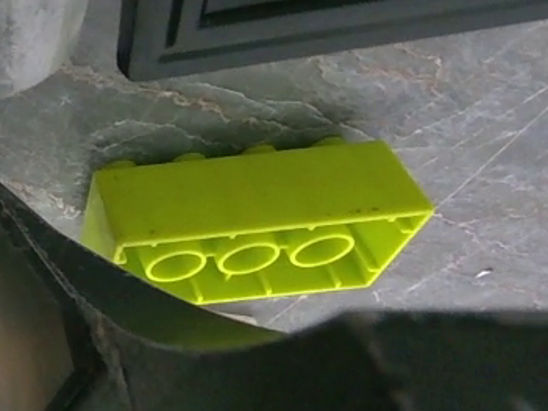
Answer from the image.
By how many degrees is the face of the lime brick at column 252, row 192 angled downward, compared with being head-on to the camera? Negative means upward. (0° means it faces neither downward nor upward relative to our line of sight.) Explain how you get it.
Normal (right, down, forward): (0.30, -0.58, -0.76)
Result: -38

